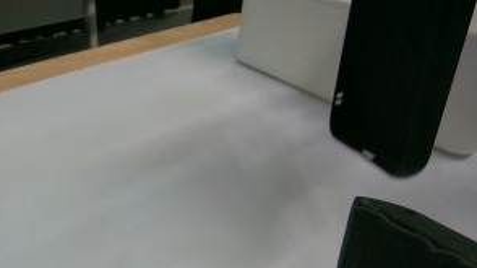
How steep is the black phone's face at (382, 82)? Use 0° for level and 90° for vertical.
89°.
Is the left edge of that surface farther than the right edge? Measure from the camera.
Yes.
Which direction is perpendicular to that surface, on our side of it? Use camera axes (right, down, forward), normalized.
(-0.87, 0.13, -0.48)
